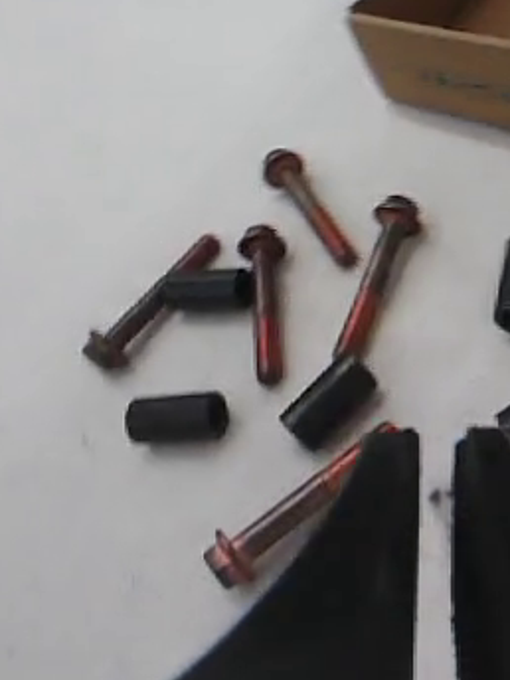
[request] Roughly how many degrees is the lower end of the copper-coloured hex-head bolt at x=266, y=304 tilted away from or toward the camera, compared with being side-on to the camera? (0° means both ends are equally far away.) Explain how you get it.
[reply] Ends: lower x=270, y=384; upper x=262, y=225
Axis, upper to lower (right, down, forward): (0.04, 0.80, -0.60)
Result: Toward by 39°
